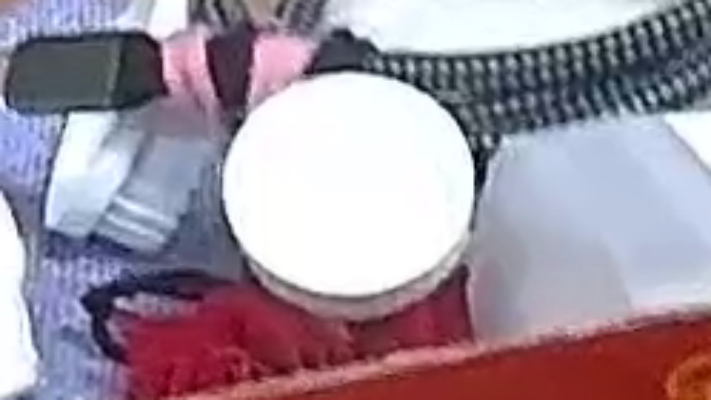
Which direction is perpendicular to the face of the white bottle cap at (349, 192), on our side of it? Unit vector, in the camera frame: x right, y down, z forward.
x=-0.08, y=-0.51, z=-0.86
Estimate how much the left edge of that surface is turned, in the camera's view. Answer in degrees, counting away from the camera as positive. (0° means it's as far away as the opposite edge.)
5
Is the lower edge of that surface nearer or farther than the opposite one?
Nearer
